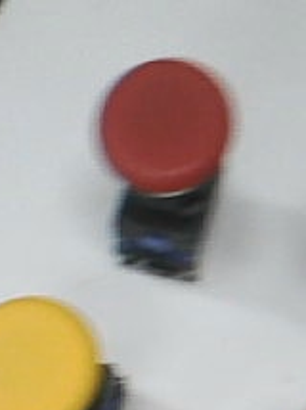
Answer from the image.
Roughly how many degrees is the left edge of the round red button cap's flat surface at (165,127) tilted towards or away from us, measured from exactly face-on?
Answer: Away by 4 deg
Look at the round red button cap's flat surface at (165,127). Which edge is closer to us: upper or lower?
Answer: Lower
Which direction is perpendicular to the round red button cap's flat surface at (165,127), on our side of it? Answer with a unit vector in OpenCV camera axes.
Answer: [-0.07, -0.39, -0.92]
